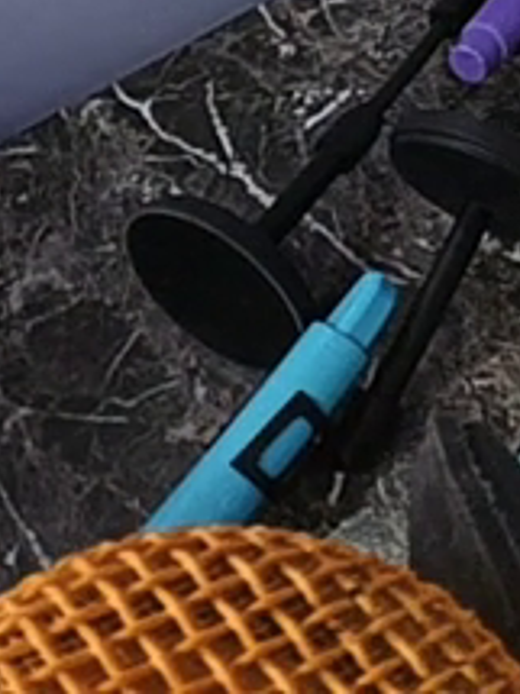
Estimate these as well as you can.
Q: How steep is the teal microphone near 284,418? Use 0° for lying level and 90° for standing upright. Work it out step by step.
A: Ends: upper 393,282; lower 170,550
Axis, lower to upper (right, down, forward): (0.63, -0.76, 0.16)
Up: (-0.25, -0.56, -0.79)
Result: 9°.
